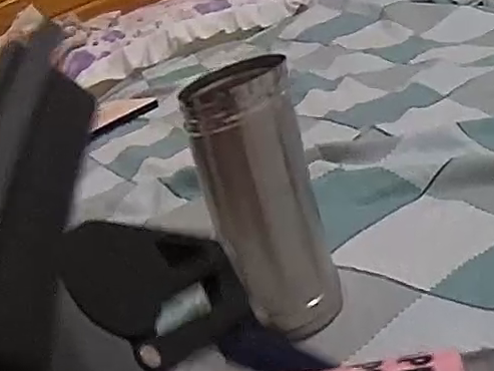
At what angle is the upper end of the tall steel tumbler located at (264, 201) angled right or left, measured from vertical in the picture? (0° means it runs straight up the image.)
Left by 18 degrees

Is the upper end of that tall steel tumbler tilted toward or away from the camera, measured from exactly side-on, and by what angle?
Toward the camera by 20 degrees

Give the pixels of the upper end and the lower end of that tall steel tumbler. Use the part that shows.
(227, 66) and (311, 334)

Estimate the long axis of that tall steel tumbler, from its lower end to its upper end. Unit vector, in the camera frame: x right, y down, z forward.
x=-0.34, y=-0.89, z=-0.30

